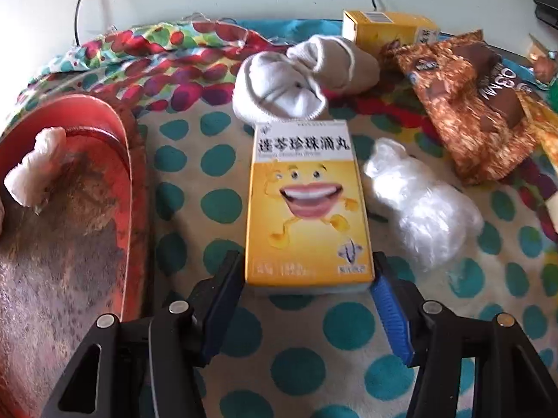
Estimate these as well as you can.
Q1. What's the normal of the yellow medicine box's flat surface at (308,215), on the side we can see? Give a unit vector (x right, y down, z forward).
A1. [-0.10, -0.41, -0.91]

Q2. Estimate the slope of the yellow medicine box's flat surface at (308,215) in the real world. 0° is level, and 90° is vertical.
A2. 3°

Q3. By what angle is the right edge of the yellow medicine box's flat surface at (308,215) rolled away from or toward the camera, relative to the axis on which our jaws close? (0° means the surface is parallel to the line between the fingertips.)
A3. toward by 2°

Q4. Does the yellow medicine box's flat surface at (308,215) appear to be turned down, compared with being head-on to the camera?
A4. no

